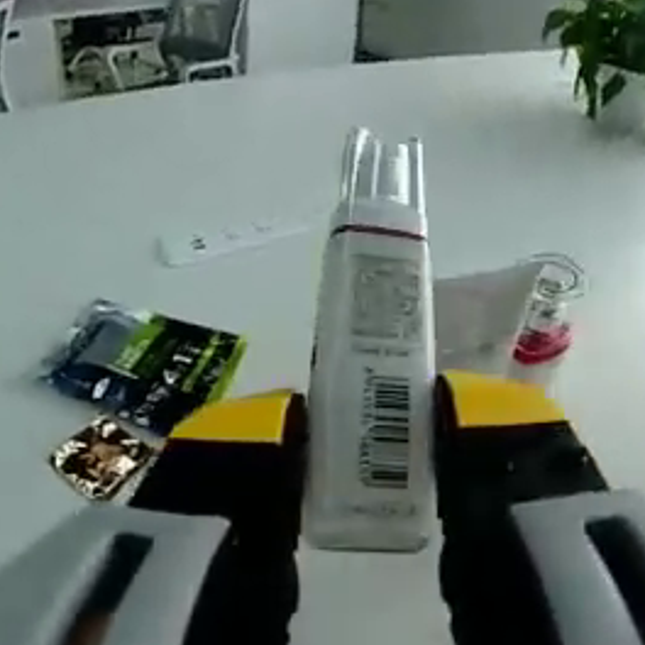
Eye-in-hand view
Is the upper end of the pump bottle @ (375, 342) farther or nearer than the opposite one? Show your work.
Ends: upper (381, 128); lower (366, 552)
Axis, lower to upper (right, down, forward): x=0.09, y=-0.89, z=0.44
Result: farther
